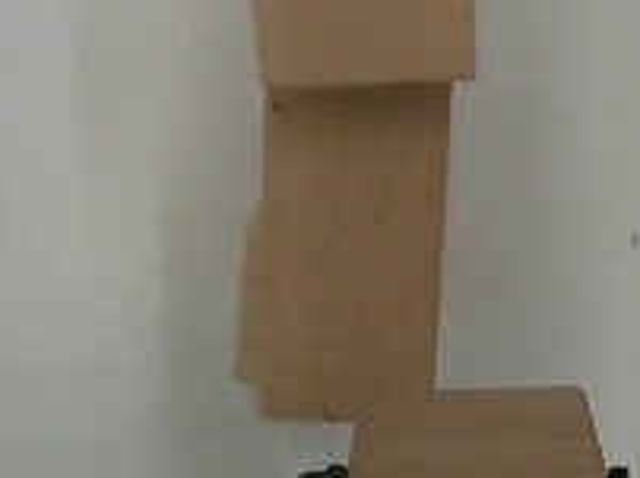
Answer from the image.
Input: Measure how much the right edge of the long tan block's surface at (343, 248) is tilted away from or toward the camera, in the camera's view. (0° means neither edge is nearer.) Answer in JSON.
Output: {"direction": "none", "degrees": 0}
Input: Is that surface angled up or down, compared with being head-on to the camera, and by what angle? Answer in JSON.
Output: {"direction": "down", "degrees": 15}
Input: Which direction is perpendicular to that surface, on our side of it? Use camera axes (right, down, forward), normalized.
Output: (-0.02, 0.25, -0.97)
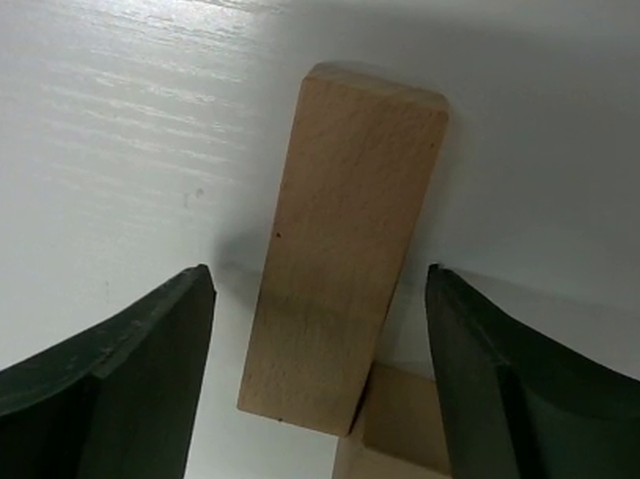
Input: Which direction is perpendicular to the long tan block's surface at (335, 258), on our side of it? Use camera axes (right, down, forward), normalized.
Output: (-0.17, 0.46, -0.87)
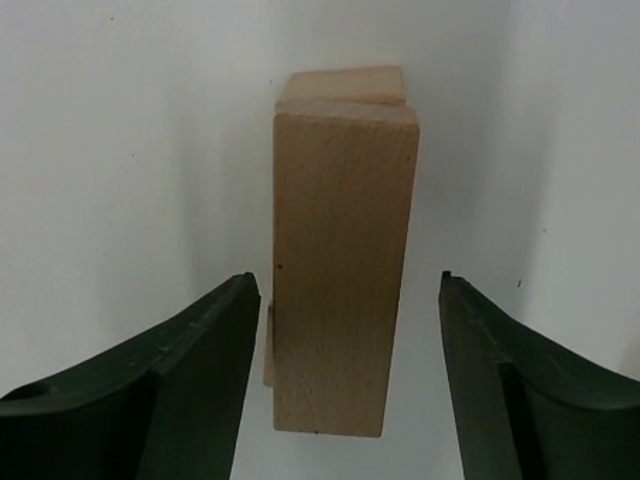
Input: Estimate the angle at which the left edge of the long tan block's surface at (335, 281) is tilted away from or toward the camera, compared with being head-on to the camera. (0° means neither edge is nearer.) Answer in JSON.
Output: {"direction": "away", "degrees": 3}
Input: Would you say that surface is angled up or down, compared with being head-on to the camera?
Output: Down
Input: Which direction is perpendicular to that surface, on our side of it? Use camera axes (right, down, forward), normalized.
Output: (-0.07, 0.48, -0.87)
